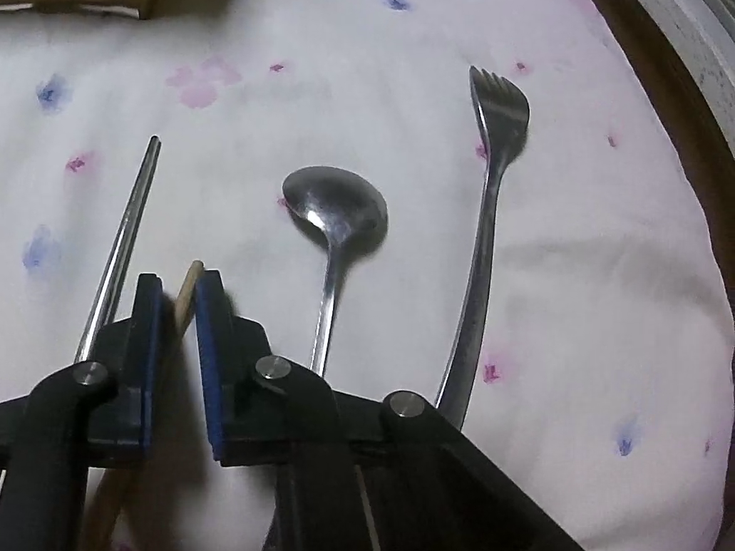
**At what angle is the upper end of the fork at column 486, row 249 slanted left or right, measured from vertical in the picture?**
10 deg right

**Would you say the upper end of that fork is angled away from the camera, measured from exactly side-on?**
yep

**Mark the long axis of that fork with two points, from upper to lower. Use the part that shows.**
column 500, row 67 and column 438, row 425

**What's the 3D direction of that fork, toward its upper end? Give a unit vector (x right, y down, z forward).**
(0.30, -0.86, 0.40)

